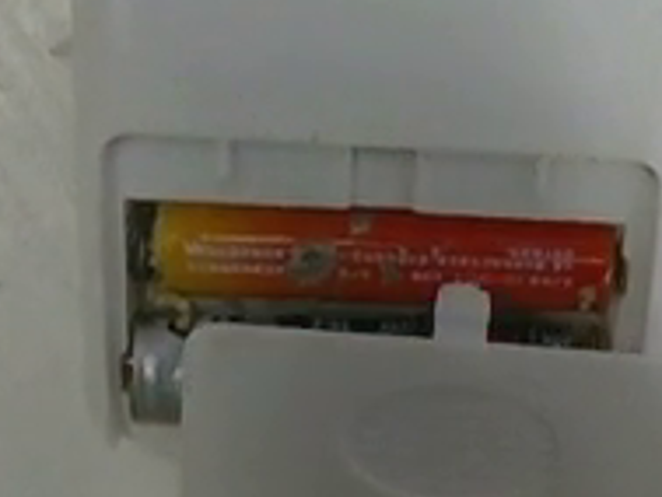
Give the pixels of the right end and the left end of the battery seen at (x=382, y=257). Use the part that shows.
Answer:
(x=622, y=264) and (x=138, y=249)
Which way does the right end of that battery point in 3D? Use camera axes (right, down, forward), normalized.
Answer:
[1.00, 0.03, -0.08]
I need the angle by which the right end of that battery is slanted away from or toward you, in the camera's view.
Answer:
Toward me by 3 degrees
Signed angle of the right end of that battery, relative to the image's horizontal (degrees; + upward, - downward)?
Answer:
-2
